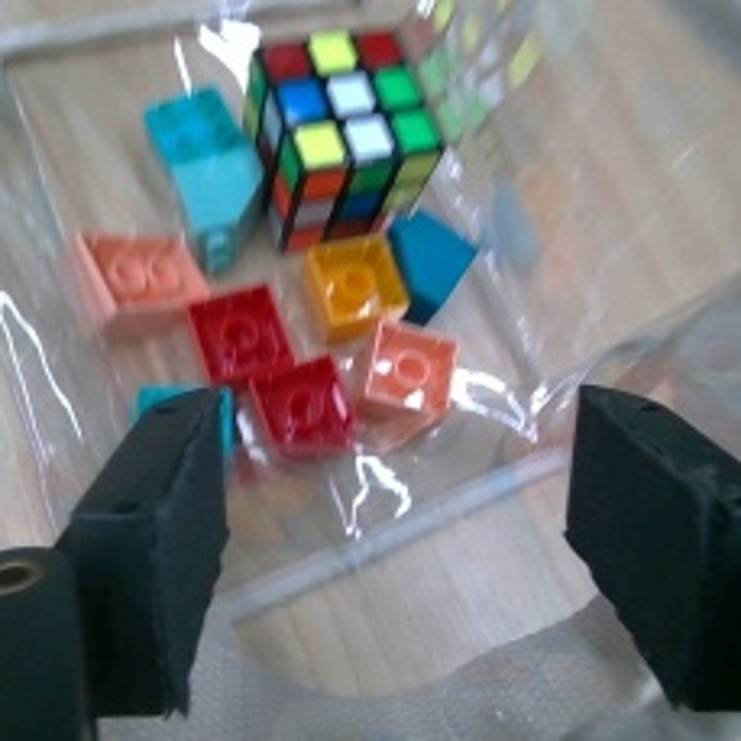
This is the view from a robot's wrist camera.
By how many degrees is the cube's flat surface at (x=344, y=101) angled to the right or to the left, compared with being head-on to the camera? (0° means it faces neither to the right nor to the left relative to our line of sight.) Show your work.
Normal (right, down, forward): x=0.26, y=-0.33, z=-0.91
Result: Right by 17°.

